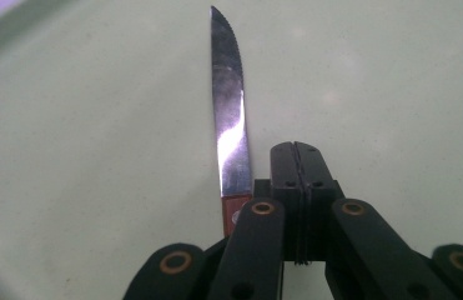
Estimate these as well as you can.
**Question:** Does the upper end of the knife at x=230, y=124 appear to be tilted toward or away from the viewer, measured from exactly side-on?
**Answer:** Away from the viewer.

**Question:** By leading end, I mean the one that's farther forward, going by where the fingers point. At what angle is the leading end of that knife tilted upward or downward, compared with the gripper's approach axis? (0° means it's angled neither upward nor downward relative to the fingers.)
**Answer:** 53 deg upward.

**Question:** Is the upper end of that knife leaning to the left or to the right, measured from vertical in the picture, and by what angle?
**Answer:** 4 deg to the left.

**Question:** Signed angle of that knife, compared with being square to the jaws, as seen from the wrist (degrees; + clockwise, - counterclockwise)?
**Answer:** -8

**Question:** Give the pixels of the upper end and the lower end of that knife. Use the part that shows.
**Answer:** x=222, y=6 and x=237, y=233

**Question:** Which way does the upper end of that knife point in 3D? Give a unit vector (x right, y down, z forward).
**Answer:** x=-0.06, y=-0.94, z=0.35

